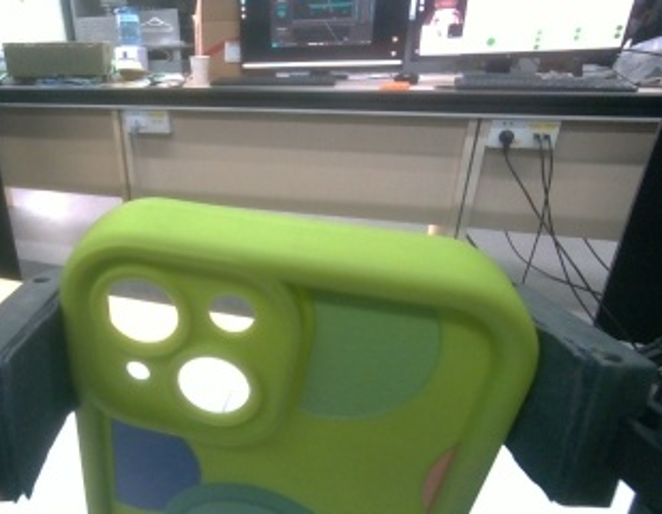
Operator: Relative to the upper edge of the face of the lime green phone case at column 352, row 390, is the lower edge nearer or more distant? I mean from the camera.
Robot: more distant
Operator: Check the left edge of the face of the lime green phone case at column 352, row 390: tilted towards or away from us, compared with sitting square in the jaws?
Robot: away
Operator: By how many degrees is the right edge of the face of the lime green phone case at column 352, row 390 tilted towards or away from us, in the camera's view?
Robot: away by 5 degrees
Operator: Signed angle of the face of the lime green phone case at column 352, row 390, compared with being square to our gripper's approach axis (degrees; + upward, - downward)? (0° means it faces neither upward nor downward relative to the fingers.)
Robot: -3
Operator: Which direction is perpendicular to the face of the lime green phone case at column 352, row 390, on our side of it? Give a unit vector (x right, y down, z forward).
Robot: x=0.05, y=0.35, z=-0.93
